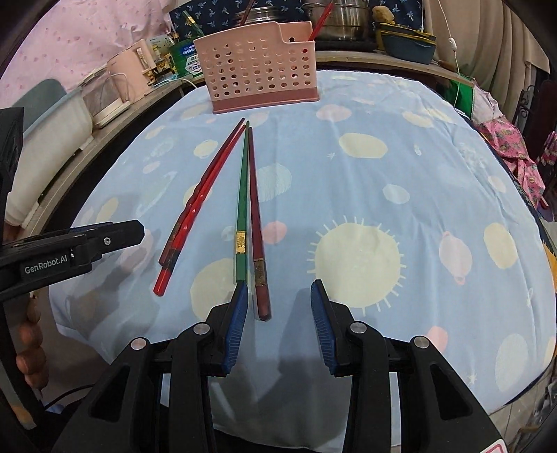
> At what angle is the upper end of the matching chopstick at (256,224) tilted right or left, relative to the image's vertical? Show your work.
Ends: upper (250,127); lower (265,320)
Result: 4° left.
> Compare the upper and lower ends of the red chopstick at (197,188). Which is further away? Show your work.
Ends: lower (159,264); upper (244,118)
Axis, upper to lower (right, down, forward): (-0.19, 0.80, -0.57)
Result: Upper.
